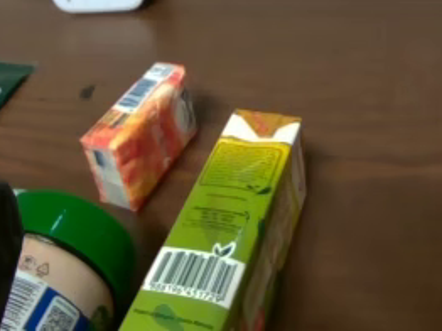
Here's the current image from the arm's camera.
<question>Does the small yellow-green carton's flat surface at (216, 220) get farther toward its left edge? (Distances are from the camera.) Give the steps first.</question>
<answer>Normal (right, down, forward): (-0.13, -0.70, -0.70)
Result: Yes</answer>
